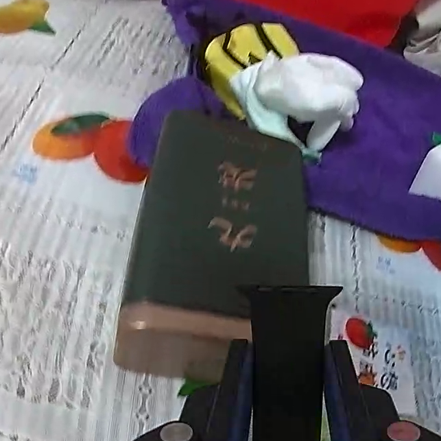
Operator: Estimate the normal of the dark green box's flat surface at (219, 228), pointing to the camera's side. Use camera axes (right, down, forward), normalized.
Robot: (0.26, -0.55, -0.79)
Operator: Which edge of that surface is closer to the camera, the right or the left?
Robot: the left edge
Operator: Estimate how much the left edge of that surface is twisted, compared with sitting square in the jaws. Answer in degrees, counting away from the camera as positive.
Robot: -22
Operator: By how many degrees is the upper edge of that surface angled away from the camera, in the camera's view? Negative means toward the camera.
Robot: 34
